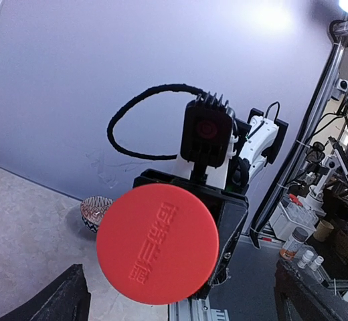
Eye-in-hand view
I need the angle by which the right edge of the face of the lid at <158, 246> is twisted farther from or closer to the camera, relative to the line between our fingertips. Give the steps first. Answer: Normal (right, down, forward): (-0.11, -0.39, -0.91)
Line between the fingertips: (1.00, -0.02, -0.02)
Result: closer to the camera by 5°
